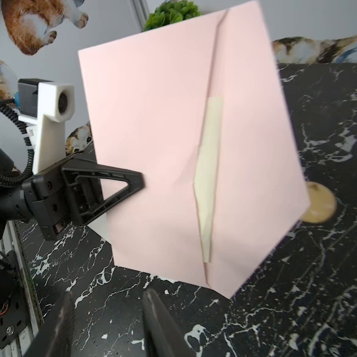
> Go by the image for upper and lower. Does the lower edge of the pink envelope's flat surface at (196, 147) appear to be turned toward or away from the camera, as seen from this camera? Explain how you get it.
Normal (right, down, forward): [-0.12, 0.33, -0.94]
Result: away
